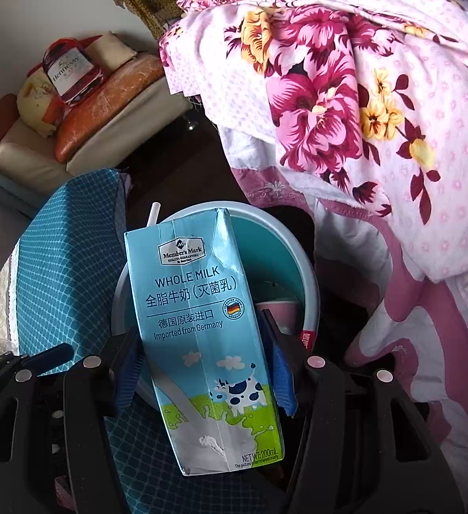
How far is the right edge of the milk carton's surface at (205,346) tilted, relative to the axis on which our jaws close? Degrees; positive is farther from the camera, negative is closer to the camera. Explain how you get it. Normal (right, down, forward): (0.02, -0.23, -0.97)
Line between the fingertips: (0.99, 0.00, 0.12)
Result: -6
